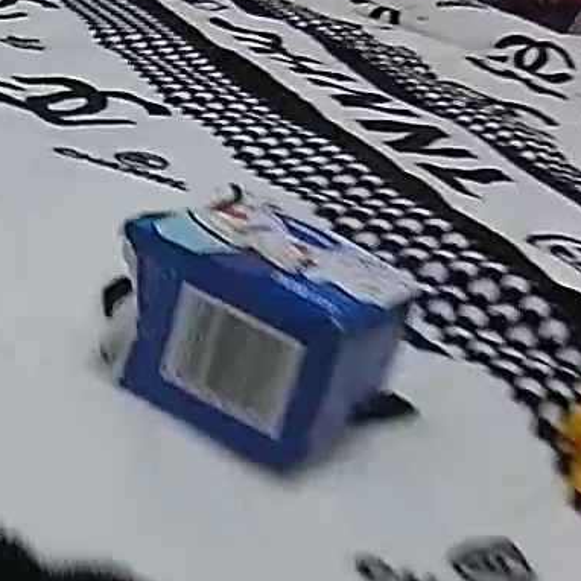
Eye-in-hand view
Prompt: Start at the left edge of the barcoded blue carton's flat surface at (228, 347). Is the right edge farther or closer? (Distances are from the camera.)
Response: Closer

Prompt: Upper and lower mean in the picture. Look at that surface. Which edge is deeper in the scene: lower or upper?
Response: Lower

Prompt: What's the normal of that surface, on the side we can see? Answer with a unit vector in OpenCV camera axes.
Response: x=-0.43, y=0.15, z=-0.89

